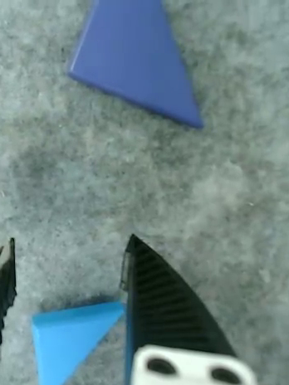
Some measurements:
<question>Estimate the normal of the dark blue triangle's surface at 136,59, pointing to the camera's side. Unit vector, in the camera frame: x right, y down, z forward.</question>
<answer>[0.23, 0.23, -0.95]</answer>
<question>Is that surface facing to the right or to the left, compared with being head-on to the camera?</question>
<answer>to the right</answer>
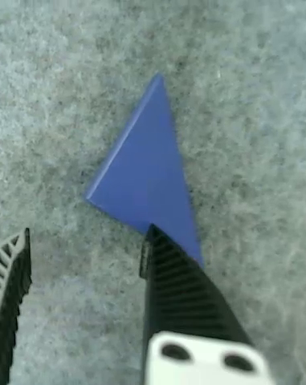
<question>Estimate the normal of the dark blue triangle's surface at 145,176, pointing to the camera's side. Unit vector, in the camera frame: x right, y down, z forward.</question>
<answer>[0.27, 0.14, -0.95]</answer>
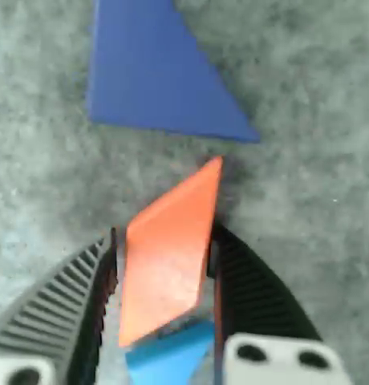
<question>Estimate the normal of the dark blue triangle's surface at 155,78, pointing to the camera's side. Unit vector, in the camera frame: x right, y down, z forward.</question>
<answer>[0.07, 0.40, -0.91]</answer>
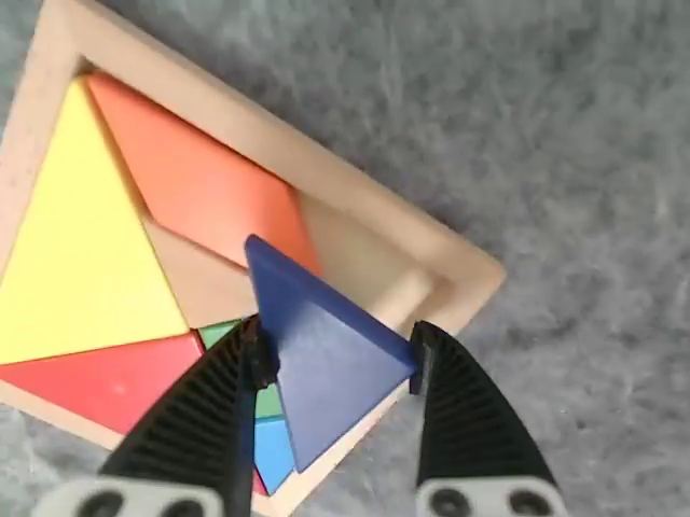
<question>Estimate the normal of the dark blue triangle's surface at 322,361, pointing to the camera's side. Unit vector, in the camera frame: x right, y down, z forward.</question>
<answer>[-0.27, 0.44, -0.86]</answer>
